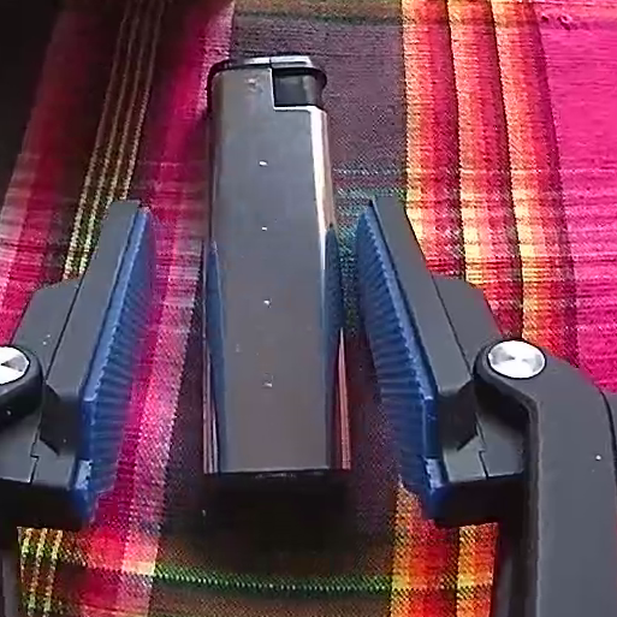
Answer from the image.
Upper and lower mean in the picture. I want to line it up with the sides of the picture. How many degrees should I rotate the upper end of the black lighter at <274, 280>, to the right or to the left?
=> Turn it 2° right.
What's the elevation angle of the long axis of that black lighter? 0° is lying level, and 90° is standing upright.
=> 0°.
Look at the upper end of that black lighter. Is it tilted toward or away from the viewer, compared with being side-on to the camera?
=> Away.
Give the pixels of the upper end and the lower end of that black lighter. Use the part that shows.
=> <266, 56> and <280, 501>
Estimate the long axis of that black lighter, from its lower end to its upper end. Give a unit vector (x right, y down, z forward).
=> [-0.05, -0.95, 0.30]
